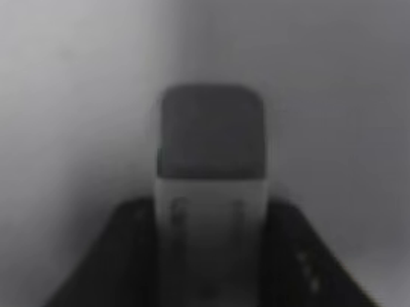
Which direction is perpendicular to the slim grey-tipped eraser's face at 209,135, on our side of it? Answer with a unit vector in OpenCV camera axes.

(-0.09, -0.37, -0.93)

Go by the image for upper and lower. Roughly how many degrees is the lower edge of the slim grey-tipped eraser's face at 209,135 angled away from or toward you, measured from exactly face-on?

Toward me by 23°

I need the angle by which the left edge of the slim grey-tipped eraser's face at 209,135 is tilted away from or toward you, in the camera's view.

Away from me by 5°

